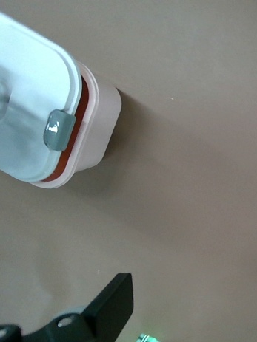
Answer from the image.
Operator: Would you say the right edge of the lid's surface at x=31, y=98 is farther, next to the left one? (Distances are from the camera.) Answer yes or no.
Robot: No.
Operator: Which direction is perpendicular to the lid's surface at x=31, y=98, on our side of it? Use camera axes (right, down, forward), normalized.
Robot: x=-0.43, y=0.17, z=-0.88
